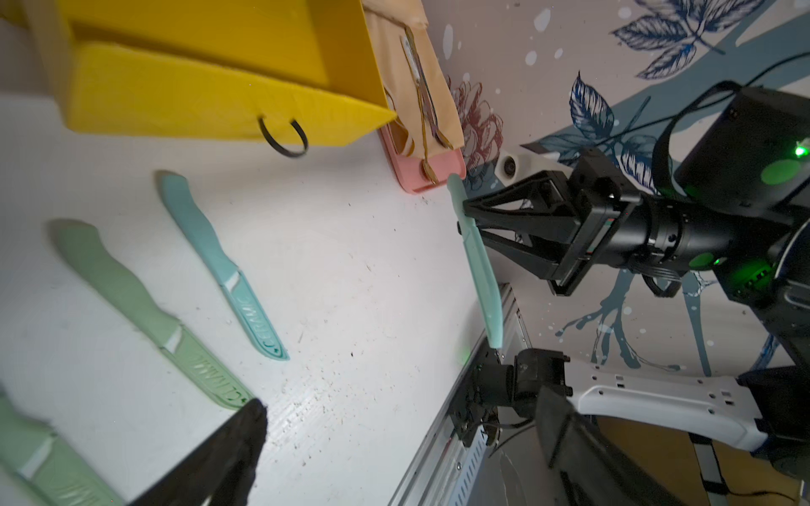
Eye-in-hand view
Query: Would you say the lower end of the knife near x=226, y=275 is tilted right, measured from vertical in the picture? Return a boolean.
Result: true
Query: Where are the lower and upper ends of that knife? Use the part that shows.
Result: x=281, y=364 and x=161, y=172
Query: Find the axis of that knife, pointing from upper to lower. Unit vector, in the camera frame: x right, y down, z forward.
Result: (0.43, 0.87, 0.24)
